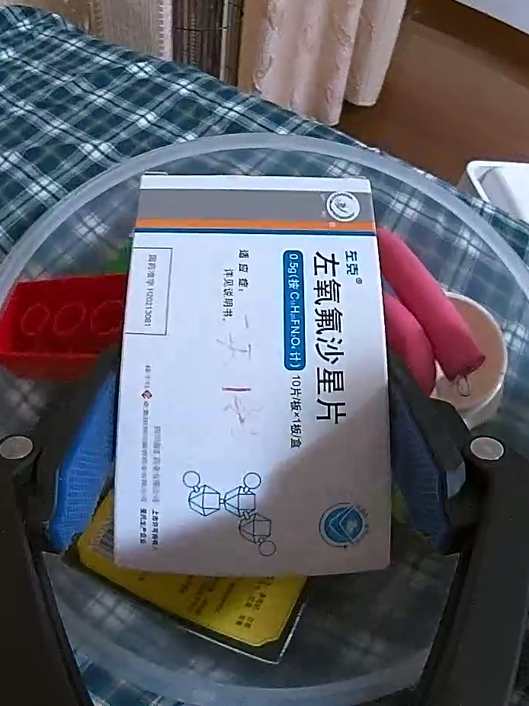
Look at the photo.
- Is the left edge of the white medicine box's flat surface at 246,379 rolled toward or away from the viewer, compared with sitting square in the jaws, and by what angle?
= away by 1 degree
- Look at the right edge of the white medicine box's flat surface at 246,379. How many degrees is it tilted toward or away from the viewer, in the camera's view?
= 0 degrees
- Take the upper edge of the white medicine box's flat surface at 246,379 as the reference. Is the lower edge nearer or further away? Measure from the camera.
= nearer
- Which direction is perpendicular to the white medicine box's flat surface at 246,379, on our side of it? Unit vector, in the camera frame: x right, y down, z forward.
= [0.03, -0.21, -0.98]
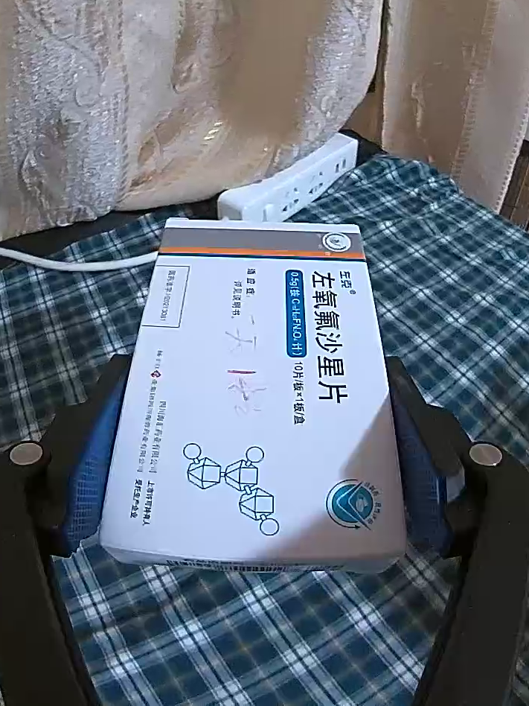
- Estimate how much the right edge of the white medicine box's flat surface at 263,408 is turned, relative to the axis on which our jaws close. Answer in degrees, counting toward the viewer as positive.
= 0
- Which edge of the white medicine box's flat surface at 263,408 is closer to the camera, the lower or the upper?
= lower
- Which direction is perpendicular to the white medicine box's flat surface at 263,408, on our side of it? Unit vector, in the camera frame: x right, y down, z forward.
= [0.03, -0.52, -0.86]
